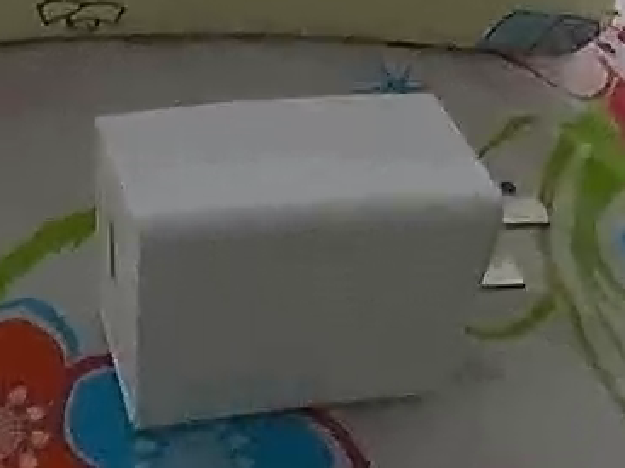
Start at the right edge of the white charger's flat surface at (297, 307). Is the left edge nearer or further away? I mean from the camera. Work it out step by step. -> Normal (right, down, forward): x=0.30, y=0.65, z=-0.70
Result: Nearer
